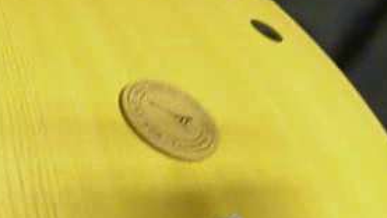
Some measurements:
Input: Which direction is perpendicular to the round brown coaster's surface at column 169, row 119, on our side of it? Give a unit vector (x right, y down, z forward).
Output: x=0.51, y=-0.67, z=-0.54
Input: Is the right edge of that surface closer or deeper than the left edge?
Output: deeper
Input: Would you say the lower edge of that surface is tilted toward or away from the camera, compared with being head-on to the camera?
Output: toward
